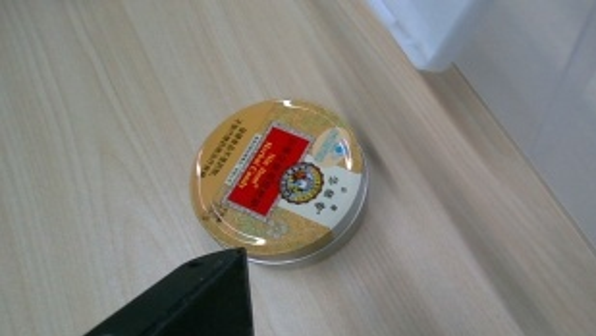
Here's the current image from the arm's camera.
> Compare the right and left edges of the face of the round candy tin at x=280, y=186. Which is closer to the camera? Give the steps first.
Normal (right, down, forward): [-0.25, -0.46, -0.85]
Result: Right
